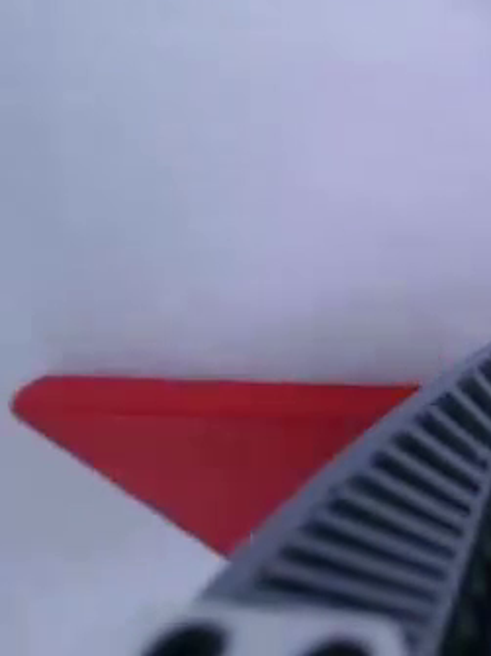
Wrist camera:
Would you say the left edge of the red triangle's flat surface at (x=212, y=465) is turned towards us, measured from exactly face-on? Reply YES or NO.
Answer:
NO
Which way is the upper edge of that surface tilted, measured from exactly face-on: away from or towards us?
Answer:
towards us
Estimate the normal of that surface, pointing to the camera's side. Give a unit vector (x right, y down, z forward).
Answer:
(-0.41, 0.52, -0.75)
